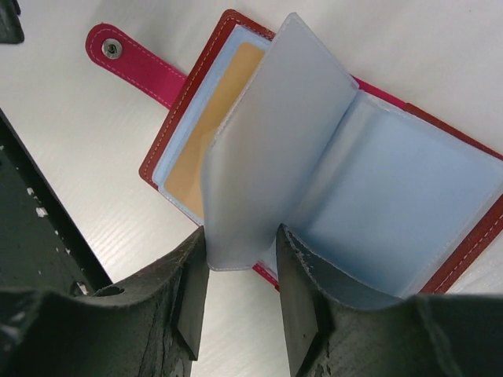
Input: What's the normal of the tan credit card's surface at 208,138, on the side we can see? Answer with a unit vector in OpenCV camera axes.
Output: x=-0.42, y=-0.04, z=-0.90
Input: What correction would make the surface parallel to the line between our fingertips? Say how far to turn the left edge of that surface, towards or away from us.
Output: Turn it towards us by 26°.
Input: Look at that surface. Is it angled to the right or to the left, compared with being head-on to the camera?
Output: To the left.
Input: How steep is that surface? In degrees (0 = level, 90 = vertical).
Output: 5°.
